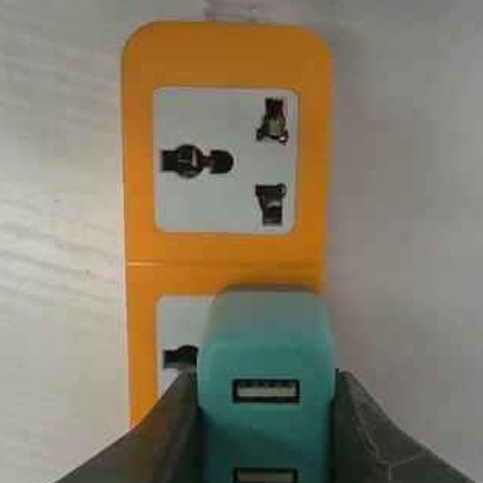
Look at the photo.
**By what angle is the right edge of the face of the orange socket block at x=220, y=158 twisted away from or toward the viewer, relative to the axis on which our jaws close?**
Away from the viewer by 3 deg

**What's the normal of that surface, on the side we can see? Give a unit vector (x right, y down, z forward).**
(0.01, 0.15, -0.99)

